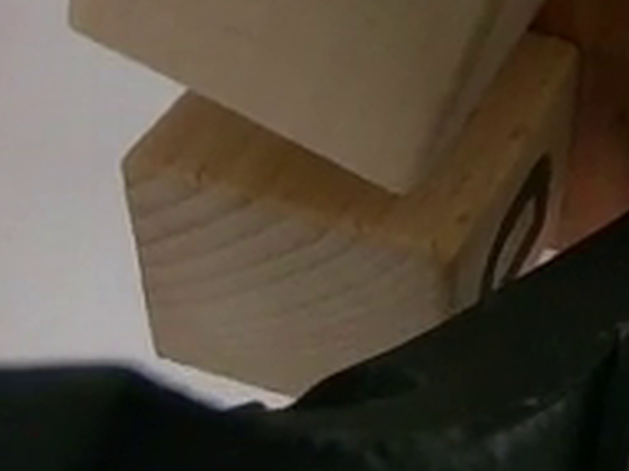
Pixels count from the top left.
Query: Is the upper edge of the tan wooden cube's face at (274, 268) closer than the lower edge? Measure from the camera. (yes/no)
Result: yes
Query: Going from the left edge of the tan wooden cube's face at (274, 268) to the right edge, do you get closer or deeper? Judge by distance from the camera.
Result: closer
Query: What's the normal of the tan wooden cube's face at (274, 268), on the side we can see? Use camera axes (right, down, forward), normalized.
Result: x=-0.48, y=0.68, z=-0.55
